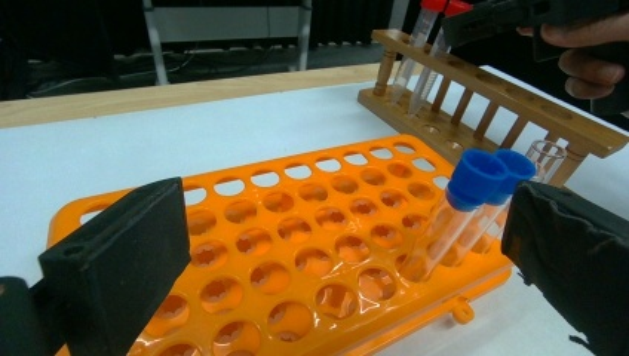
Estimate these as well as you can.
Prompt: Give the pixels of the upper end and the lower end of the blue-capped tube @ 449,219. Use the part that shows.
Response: 491,154 and 408,280

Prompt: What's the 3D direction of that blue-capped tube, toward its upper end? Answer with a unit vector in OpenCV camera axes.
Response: x=0.08, y=-0.68, z=-0.73

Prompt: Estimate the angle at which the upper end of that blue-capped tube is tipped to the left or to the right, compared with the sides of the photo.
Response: 33 deg right

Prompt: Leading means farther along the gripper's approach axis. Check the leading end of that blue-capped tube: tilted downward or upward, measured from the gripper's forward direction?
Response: Down

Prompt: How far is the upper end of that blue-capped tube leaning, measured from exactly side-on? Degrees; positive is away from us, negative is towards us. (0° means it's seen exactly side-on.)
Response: -48

